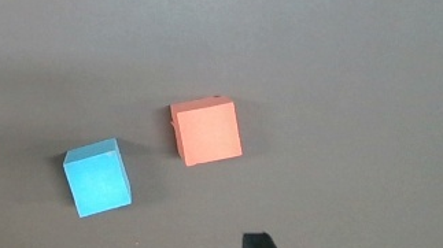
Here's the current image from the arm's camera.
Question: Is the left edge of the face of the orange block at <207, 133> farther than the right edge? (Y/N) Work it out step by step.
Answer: Normal (right, down, forward): (0.21, 0.20, -0.96)
Result: N

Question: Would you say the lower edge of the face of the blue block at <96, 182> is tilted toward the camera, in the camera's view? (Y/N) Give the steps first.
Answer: Normal (right, down, forward): (0.19, 0.20, -0.96)
Result: N

